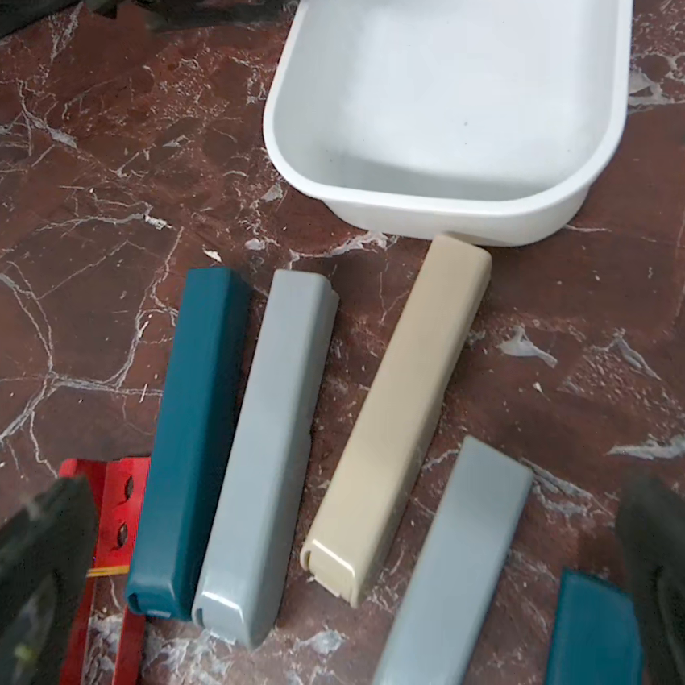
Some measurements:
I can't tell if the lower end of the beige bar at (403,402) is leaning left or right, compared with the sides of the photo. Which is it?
Left
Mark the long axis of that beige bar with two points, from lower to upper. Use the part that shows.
(328,590) and (468,243)
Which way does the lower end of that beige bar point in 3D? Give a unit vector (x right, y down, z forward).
(-0.44, 0.90, -0.02)
